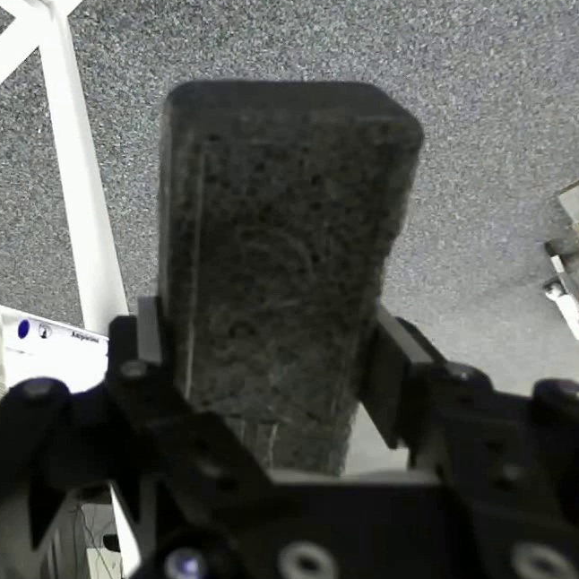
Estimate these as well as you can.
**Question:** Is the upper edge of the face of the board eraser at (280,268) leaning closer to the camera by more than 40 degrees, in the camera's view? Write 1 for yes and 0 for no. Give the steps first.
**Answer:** Normal (right, down, forward): x=0.25, y=0.43, z=-0.87
Result: 0

